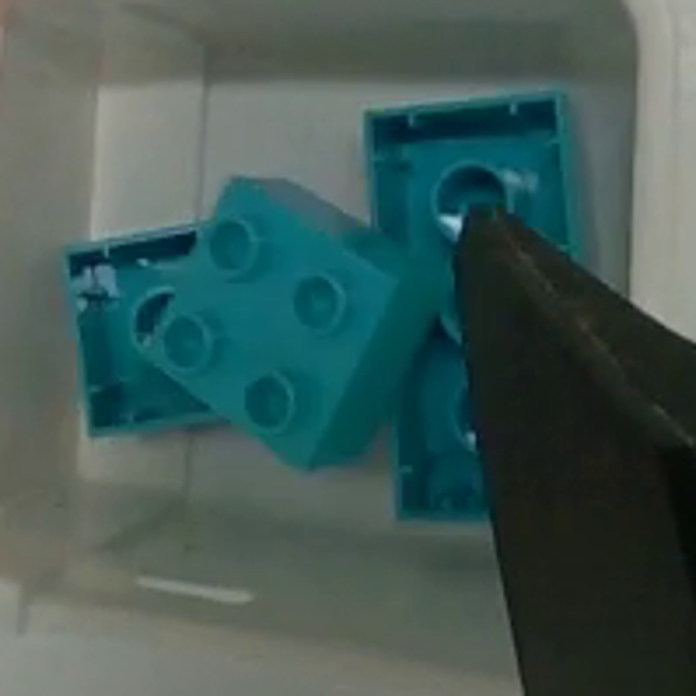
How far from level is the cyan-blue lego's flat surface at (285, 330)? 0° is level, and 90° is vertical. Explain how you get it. Normal (right, down, forward): (-0.51, 0.04, -0.86)
Up: (-0.29, 0.08, -0.95)
Result: 14°
